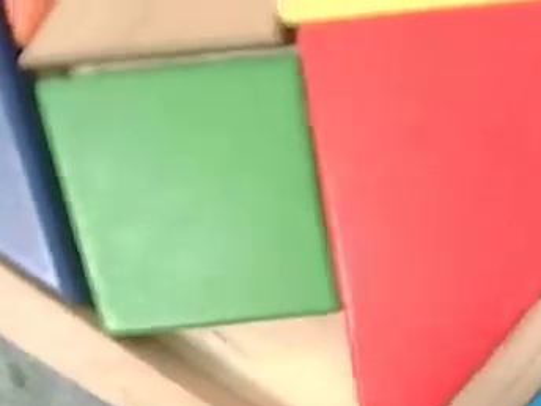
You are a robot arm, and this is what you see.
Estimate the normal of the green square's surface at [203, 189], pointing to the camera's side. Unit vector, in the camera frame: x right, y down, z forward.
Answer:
[-0.31, 0.09, -0.95]
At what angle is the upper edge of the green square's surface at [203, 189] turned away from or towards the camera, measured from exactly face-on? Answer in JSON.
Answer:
{"direction": "towards", "degrees": 5}
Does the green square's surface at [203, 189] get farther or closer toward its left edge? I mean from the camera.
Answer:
Farther
